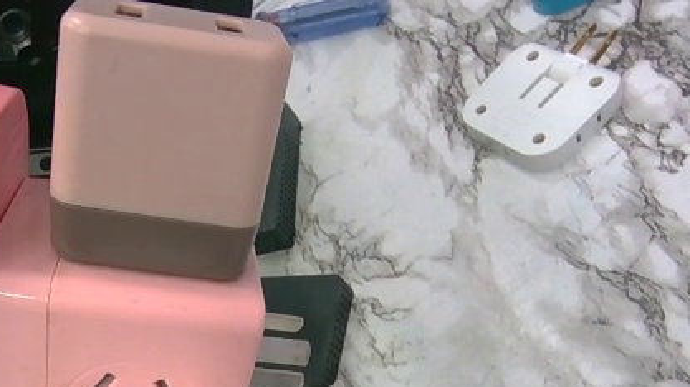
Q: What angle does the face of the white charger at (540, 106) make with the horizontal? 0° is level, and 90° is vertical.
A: 1 degree
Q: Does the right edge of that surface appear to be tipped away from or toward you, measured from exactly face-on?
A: toward me
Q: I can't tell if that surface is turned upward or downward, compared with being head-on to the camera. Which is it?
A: upward
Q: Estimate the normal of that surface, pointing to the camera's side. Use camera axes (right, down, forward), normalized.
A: x=-0.40, y=-0.51, z=-0.76
